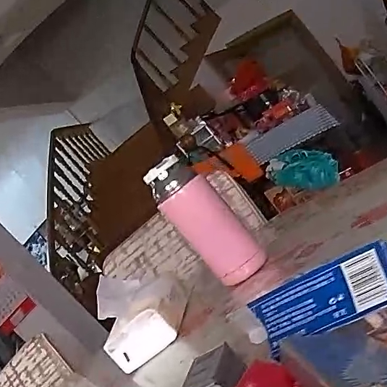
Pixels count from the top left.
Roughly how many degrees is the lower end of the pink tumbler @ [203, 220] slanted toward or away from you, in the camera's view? 4 degrees away
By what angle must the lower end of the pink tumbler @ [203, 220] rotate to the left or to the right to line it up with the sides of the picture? turn it 39 degrees left
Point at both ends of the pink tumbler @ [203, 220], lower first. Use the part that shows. [248, 277] and [157, 164]
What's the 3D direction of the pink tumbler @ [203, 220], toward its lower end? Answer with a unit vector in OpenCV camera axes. x=0.61, y=0.79, z=0.01
